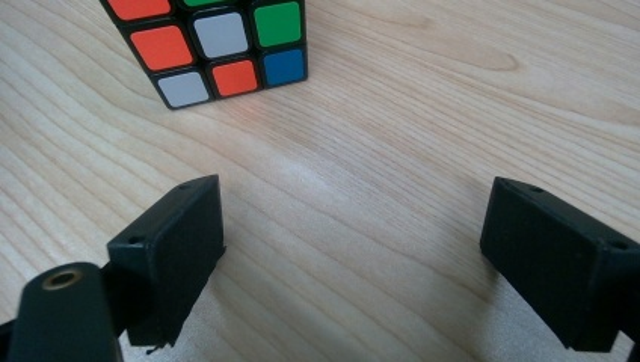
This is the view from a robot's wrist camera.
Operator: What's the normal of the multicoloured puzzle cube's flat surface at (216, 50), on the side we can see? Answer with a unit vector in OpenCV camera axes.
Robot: x=0.28, y=0.84, z=-0.46
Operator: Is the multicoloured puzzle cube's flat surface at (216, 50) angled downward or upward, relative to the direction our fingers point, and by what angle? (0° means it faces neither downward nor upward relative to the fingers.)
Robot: 43 degrees down
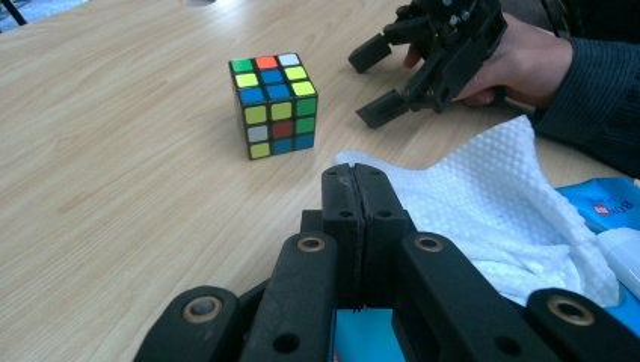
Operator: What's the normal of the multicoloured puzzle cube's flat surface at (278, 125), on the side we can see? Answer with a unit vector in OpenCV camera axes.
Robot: x=0.33, y=0.76, z=-0.57
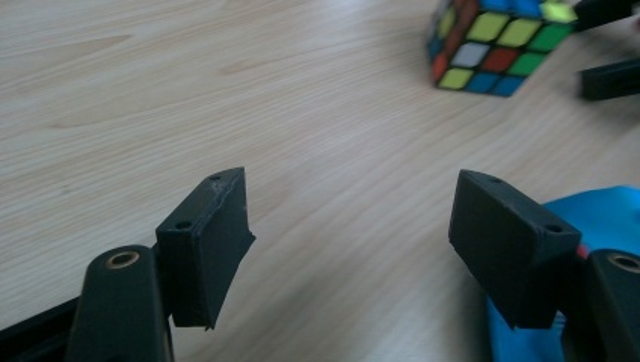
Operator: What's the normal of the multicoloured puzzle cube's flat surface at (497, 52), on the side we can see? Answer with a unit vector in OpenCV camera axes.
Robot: x=-0.03, y=0.86, z=-0.52
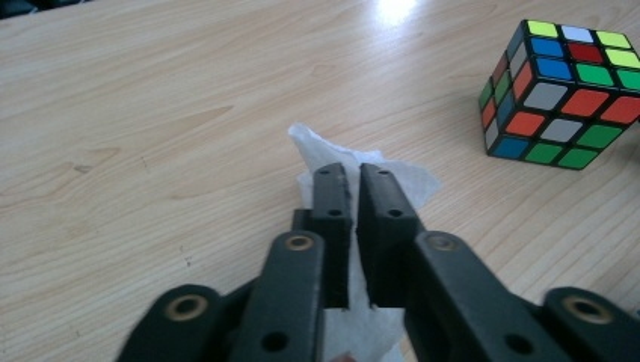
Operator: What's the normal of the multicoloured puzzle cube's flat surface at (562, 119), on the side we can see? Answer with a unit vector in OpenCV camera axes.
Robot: x=-0.21, y=0.76, z=-0.62
